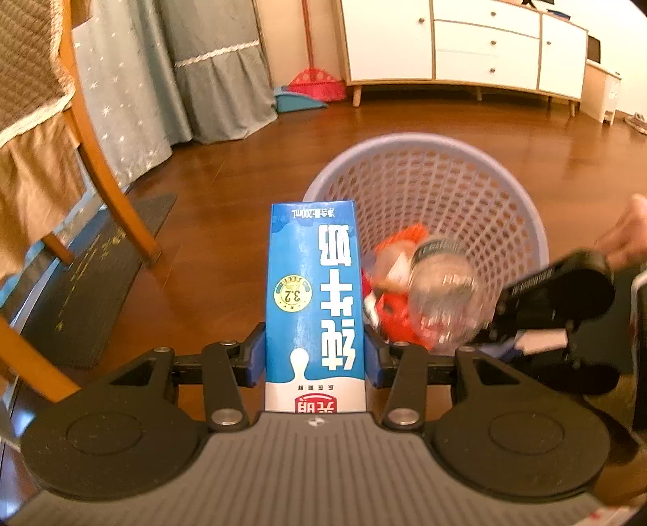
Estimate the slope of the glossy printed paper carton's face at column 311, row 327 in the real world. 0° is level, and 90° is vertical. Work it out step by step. Normal (right, down, forward): (-0.07, -0.38, -0.92)
Up: (-0.11, -0.70, -0.71)
Result: 23°.
